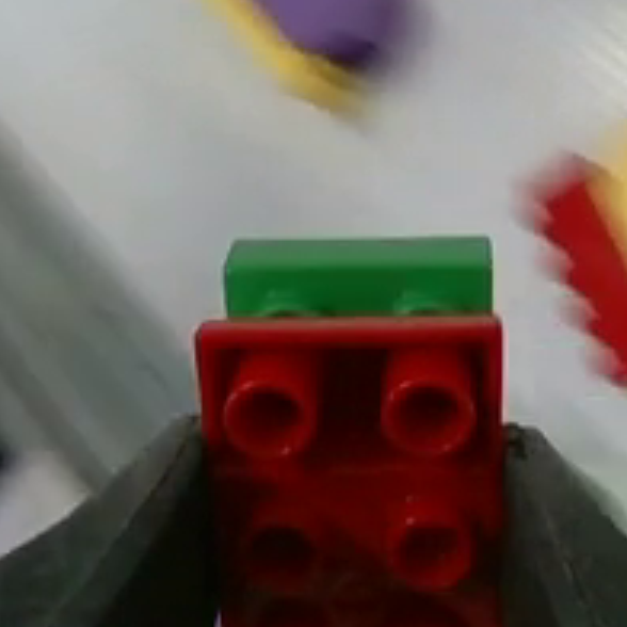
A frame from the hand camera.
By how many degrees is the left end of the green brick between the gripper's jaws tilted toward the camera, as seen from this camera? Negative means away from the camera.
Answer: -5
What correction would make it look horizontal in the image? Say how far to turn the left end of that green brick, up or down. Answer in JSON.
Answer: {"turn": "up", "degrees": 1}
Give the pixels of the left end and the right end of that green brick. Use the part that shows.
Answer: 225,279 and 491,275
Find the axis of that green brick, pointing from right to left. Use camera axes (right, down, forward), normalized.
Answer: x=-0.99, y=0.01, z=0.12
